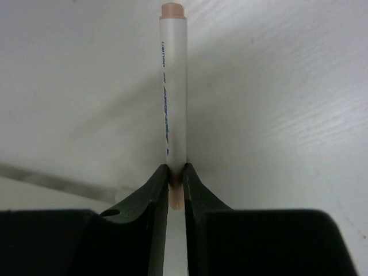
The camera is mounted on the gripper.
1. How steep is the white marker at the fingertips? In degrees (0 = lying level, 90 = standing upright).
2°
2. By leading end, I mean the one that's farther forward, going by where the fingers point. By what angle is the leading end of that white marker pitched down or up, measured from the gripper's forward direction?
63° up
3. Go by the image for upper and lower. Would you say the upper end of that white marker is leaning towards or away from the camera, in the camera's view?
Towards the camera
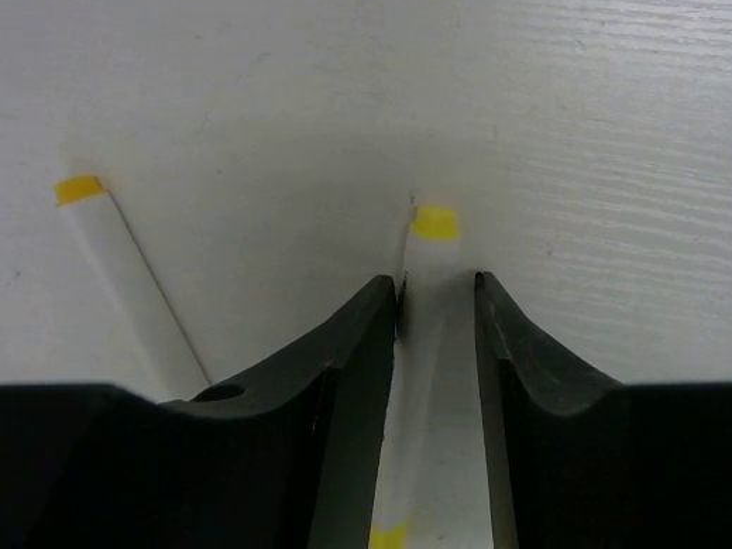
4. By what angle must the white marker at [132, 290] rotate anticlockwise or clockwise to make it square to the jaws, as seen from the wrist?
Turn it 29° clockwise
